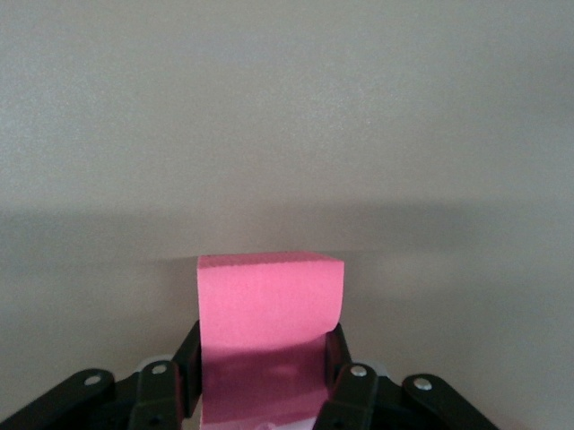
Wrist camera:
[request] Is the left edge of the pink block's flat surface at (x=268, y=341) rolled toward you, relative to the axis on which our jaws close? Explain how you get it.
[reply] Normal (right, down, forward): x=0.23, y=0.15, z=-0.96
Line between the fingertips: x=1.00, y=-0.02, z=-0.01
Result: Yes
